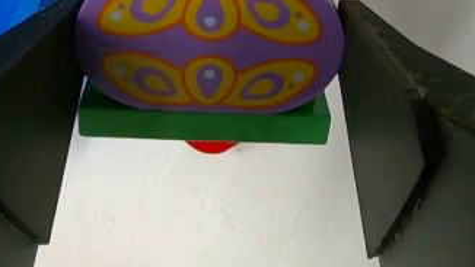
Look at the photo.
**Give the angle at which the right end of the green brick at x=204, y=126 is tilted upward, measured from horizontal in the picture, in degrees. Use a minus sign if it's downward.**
-2

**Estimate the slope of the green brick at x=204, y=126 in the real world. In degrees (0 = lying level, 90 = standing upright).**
16 degrees

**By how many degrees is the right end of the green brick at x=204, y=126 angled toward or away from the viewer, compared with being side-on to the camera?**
1 degree away

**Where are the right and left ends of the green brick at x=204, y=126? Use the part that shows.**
x=330, y=129 and x=77, y=123

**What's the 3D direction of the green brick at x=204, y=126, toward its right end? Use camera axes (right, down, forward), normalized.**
[1.00, 0.02, 0.07]

